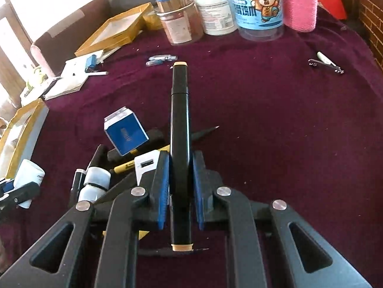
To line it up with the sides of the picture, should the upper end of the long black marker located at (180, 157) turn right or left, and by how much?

0 degrees.

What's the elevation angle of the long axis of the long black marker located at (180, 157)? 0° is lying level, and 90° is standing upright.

11 degrees.

